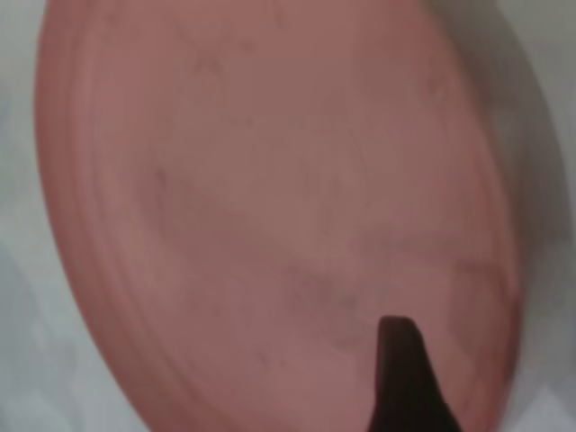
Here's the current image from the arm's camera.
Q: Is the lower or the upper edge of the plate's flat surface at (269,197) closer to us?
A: Upper
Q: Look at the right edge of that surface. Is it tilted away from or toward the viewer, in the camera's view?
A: Toward
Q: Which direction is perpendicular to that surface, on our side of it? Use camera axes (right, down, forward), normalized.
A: [-0.65, 0.25, -0.72]
